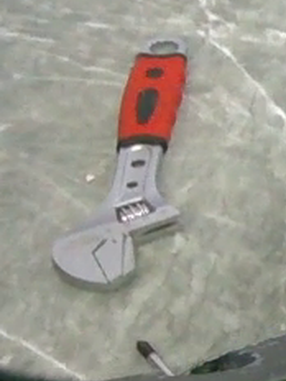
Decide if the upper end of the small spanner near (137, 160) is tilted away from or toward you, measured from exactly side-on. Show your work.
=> Ends: upper (171, 37); lower (102, 290)
Axis, lower to upper (right, down, forward): [0.14, -0.73, 0.67]
Result: Away
